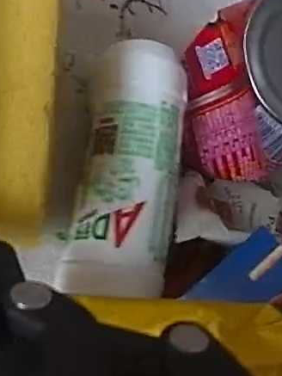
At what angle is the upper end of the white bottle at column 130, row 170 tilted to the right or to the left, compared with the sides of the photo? Right by 8 degrees
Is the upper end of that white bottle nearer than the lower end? Nope
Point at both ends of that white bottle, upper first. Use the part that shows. column 142, row 39 and column 107, row 298
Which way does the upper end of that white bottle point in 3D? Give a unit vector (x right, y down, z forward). x=0.11, y=-0.95, z=0.28
